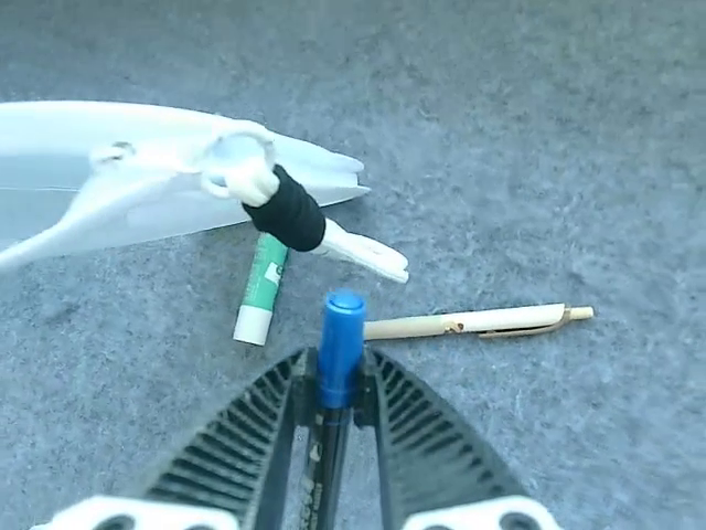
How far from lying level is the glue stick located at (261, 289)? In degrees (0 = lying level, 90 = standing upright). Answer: 1°
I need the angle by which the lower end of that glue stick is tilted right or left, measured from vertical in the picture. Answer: 16° left
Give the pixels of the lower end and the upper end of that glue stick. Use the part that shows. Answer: (246, 343) and (276, 236)
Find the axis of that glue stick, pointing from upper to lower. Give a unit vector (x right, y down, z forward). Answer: [-0.23, 0.95, -0.21]
